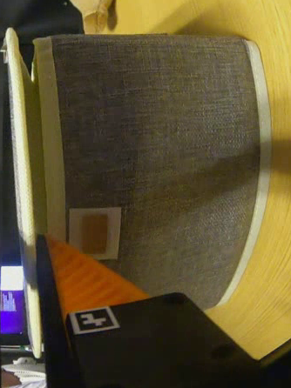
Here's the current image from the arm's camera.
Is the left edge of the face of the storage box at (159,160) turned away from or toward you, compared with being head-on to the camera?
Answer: Toward
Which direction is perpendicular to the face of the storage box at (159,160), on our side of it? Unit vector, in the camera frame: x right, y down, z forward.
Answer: x=0.38, y=0.23, z=-0.89
